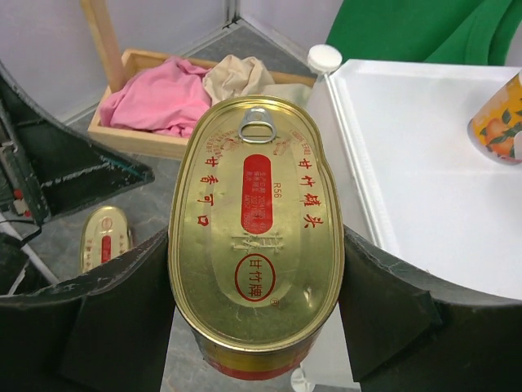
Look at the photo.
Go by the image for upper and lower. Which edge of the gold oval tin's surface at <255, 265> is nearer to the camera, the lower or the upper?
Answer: lower
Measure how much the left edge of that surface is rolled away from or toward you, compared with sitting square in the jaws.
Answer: 2° toward
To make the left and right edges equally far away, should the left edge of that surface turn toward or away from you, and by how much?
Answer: turn it 2° away from me
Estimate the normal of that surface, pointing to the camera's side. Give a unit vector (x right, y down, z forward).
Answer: (0.04, -0.35, -0.93)
